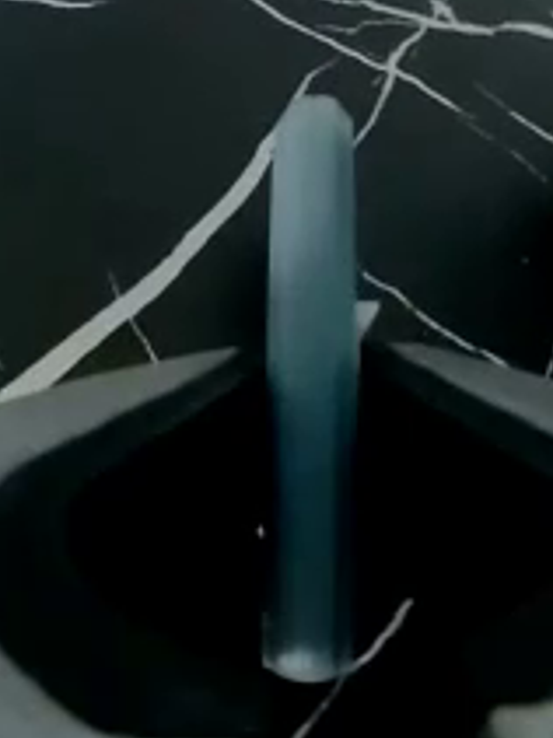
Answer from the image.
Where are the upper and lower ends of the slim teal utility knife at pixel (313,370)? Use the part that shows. (315,96) and (310,683)
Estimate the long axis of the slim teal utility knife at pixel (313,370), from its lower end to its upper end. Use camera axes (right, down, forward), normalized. [0.01, -0.98, -0.21]
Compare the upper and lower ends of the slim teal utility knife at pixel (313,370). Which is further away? Lower
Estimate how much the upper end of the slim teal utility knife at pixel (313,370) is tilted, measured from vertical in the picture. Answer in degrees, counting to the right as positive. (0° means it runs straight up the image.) 1
